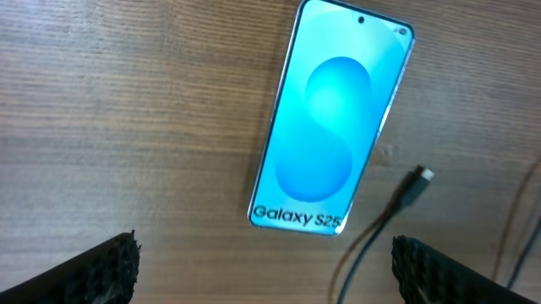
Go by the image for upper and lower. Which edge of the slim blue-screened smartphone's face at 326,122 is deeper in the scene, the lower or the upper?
Lower.
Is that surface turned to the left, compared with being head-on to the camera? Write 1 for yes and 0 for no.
0
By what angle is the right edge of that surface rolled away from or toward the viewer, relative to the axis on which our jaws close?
7 deg away.
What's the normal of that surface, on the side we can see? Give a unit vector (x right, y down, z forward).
(0.12, 0.35, -0.93)
